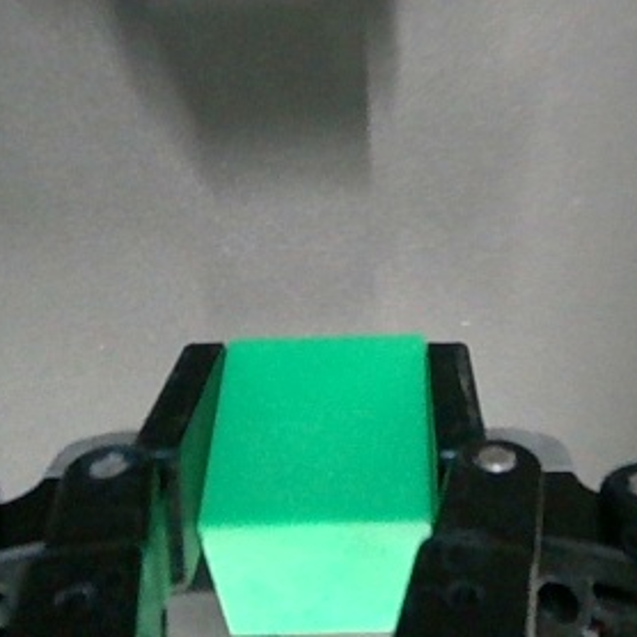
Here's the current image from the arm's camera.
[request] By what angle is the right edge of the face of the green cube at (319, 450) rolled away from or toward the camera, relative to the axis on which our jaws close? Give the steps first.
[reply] Normal (right, down, forward): [-0.05, -0.68, -0.73]
Line between the fingertips: [1.00, -0.01, -0.08]
Result: 1 degree away from the camera
